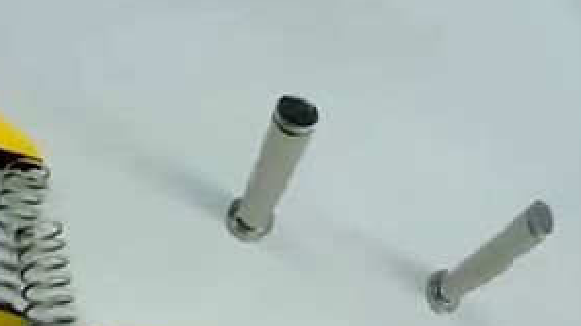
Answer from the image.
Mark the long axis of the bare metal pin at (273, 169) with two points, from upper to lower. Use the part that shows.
(302, 99) and (240, 238)

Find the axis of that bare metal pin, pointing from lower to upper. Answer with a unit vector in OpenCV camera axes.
[0.28, -0.55, -0.79]

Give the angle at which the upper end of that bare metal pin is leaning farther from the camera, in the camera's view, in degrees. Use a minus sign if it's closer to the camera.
-56

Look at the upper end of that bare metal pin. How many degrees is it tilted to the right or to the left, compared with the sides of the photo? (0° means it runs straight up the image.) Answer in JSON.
{"direction": "right", "degrees": 24}

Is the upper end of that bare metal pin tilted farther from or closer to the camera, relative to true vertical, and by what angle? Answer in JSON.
{"direction": "closer", "degrees": 1}

